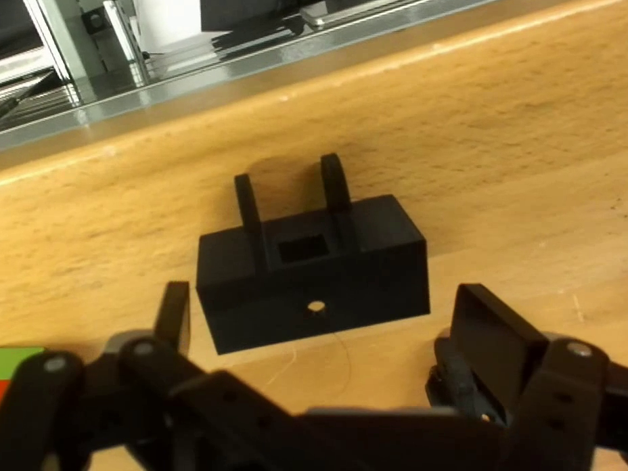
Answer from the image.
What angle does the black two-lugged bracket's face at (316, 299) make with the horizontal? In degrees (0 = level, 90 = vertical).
3 degrees.
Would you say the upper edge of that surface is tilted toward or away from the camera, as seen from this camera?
Toward.
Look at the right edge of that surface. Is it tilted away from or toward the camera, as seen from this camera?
Away.
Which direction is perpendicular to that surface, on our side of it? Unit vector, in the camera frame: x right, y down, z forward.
[0.15, 0.44, -0.88]
